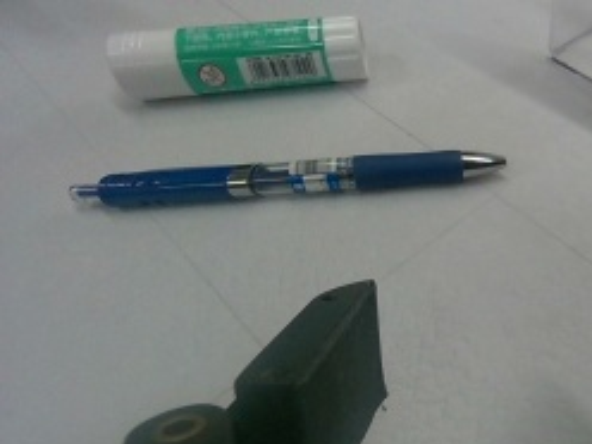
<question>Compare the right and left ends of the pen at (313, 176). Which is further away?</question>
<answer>the left end</answer>
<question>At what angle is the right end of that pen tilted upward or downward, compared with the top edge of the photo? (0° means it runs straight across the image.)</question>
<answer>upward by 4°</answer>
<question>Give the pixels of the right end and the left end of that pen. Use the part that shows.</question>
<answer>(505, 163) and (70, 194)</answer>
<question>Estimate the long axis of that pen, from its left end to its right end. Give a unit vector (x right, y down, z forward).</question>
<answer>x=0.96, y=-0.10, z=-0.28</answer>
